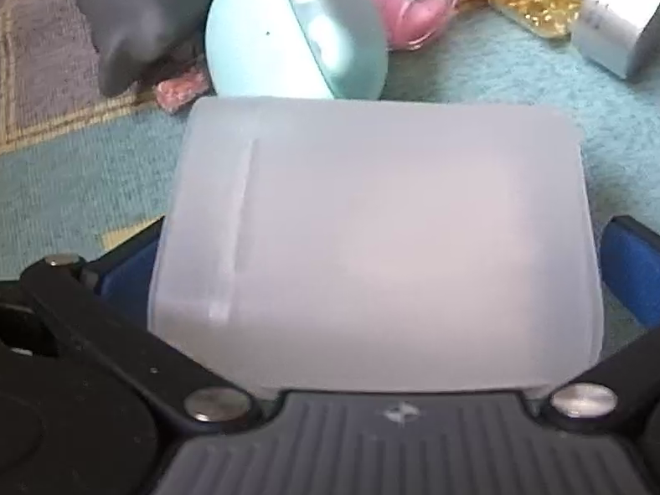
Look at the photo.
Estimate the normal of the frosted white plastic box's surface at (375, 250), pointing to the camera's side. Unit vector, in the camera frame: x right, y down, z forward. x=-0.03, y=-0.34, z=-0.94
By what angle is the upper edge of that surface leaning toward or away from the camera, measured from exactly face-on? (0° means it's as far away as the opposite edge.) away by 20 degrees
